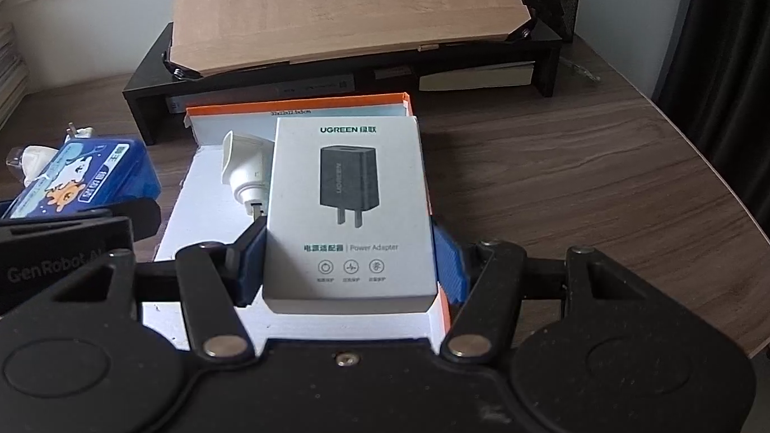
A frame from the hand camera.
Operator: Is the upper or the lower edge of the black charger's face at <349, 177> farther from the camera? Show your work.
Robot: Normal (right, down, forward): (0.08, -0.44, -0.90)
Result: Upper
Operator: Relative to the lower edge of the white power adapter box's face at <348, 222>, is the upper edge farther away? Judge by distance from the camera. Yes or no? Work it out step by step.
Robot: Normal (right, down, forward): (0.07, -0.43, -0.90)
Result: Yes
